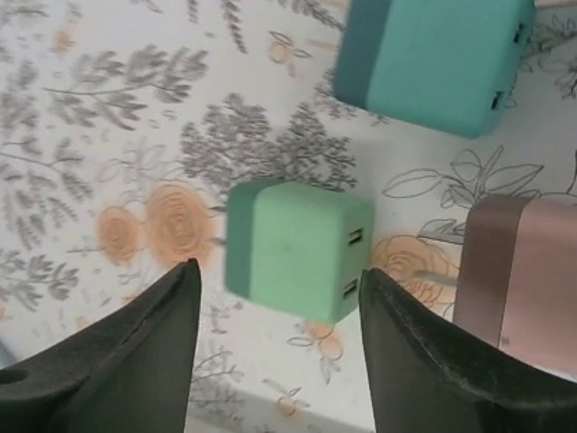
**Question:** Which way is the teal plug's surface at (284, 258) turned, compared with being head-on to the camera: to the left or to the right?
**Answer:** to the left

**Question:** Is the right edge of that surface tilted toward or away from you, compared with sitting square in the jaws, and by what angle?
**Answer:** toward me by 31 deg

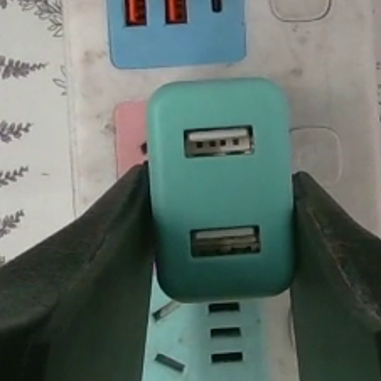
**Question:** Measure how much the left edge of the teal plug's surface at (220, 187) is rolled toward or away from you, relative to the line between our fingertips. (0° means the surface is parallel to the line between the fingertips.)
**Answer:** toward me by 2 deg

